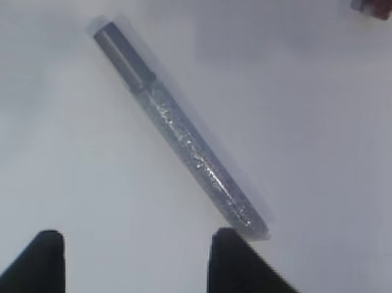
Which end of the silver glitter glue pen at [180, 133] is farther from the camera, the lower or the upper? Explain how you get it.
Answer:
Ends: upper [103, 27]; lower [261, 242]
Axis, lower to upper (right, down, forward): [-0.56, -0.77, -0.31]
Result: Lower
